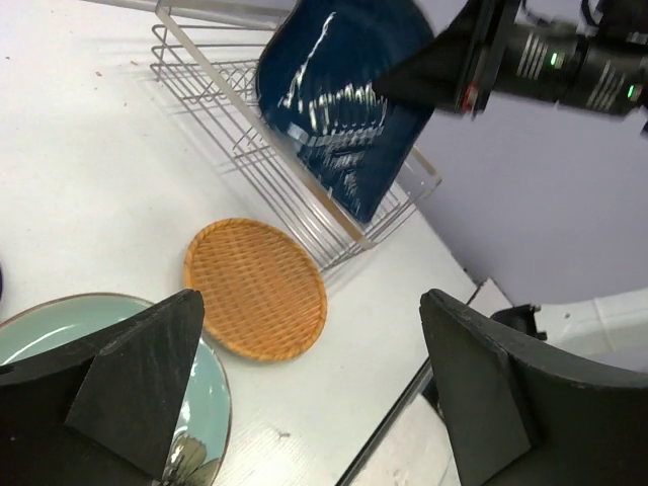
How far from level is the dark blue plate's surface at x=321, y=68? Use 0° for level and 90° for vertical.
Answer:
58°
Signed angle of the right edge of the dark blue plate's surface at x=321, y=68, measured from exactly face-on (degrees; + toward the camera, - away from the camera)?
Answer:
-5
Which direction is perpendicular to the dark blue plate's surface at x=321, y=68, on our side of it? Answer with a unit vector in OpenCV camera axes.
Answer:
(0.10, 0.23, -0.97)
